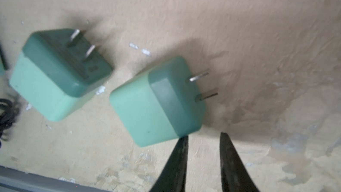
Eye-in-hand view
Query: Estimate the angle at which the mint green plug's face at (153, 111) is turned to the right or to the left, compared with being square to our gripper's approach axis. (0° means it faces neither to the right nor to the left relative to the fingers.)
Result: Left by 9°
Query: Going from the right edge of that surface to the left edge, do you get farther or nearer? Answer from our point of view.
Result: Farther
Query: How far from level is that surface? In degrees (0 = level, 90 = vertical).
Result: 2°
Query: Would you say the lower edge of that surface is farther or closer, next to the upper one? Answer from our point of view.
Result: Farther
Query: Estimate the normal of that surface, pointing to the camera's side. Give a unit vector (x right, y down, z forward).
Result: [-0.35, 0.45, -0.82]
